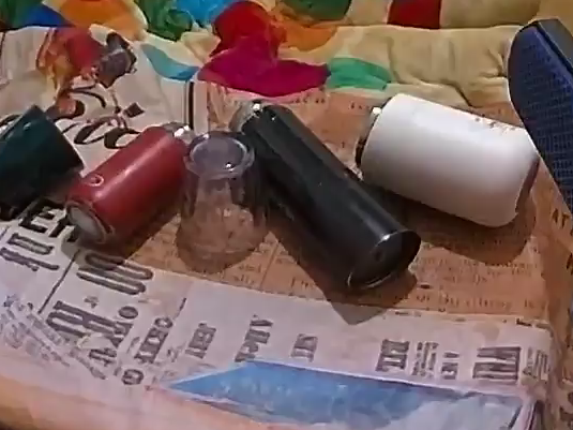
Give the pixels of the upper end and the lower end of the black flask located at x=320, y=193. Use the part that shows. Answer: x=249, y=105 and x=394, y=278
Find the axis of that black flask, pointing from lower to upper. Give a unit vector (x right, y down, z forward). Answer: x=-0.48, y=-0.67, z=0.57
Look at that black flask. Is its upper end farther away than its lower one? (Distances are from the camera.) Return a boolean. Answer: true
